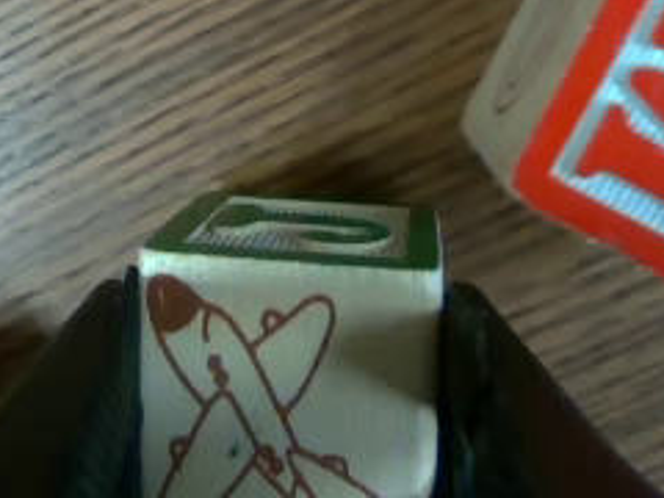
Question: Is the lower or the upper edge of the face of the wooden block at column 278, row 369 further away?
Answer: Lower.

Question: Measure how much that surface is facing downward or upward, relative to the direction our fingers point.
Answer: 22° up.

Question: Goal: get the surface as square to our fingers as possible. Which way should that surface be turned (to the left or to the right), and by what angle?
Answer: Turn it 6° right.

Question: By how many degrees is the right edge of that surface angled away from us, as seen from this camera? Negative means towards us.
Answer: -7

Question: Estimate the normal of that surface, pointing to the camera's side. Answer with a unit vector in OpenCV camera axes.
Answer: [-0.06, 0.31, -0.95]

